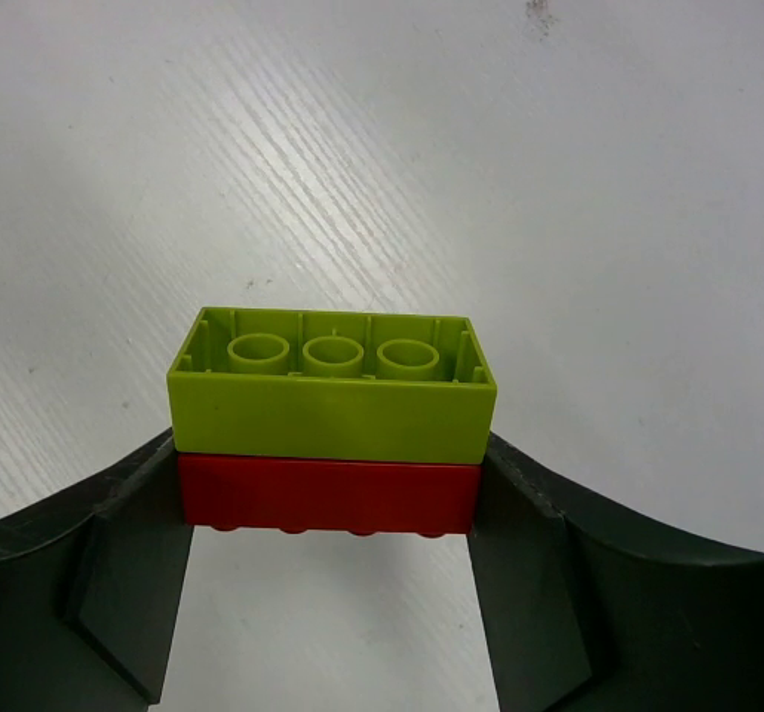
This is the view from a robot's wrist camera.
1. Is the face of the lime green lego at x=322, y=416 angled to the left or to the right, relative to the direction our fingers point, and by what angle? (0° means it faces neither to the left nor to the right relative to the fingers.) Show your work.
Normal (right, down, forward): x=0.05, y=0.46, z=-0.89
Fingers: x=-0.05, y=-0.76, z=0.65
Result: 1 deg left
